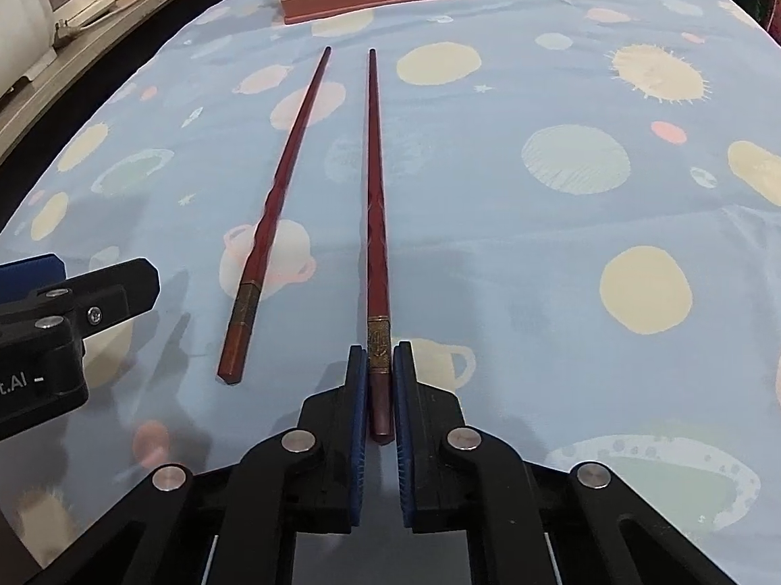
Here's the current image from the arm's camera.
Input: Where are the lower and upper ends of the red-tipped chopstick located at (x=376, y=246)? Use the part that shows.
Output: (x=382, y=444) and (x=371, y=49)
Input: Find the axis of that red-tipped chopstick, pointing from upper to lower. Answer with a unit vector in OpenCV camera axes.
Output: [0.04, 0.83, -0.56]
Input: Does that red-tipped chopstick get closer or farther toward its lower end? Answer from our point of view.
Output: closer
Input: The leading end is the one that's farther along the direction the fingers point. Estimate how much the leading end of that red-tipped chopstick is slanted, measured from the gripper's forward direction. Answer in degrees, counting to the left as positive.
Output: 2
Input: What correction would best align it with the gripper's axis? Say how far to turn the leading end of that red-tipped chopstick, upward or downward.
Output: turn it downward by 36 degrees
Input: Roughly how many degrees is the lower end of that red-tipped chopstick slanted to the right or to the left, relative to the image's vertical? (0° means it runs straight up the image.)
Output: to the right by 2 degrees
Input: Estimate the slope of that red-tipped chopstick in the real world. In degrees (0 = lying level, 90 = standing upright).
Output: 2 degrees
